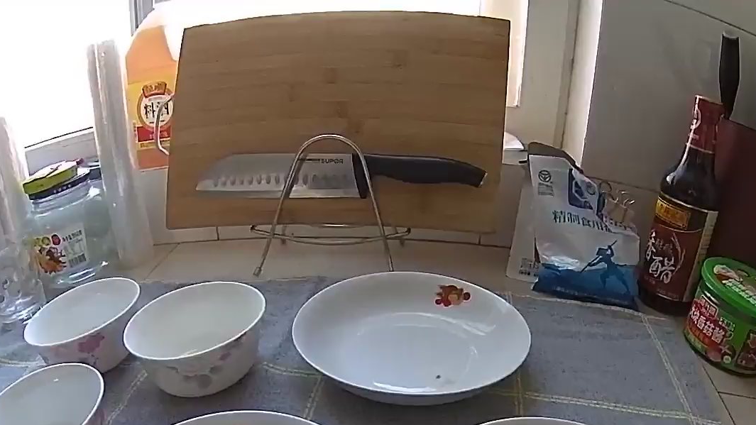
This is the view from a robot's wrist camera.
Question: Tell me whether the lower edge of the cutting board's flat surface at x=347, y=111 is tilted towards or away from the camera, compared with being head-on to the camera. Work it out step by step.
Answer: Normal (right, down, forward): [-0.10, -0.08, -0.99]
Result: towards the camera

